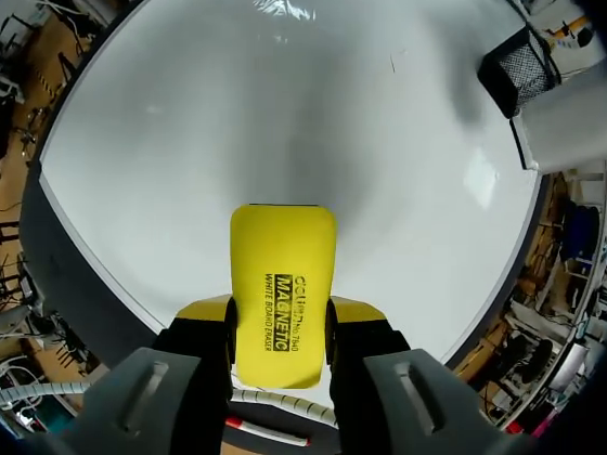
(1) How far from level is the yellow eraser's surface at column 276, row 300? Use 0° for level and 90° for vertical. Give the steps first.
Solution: Normal (right, down, forward): x=0.08, y=0.08, z=-0.99
Up: x=0.06, y=0.13, z=-0.99
Result: 3 degrees.
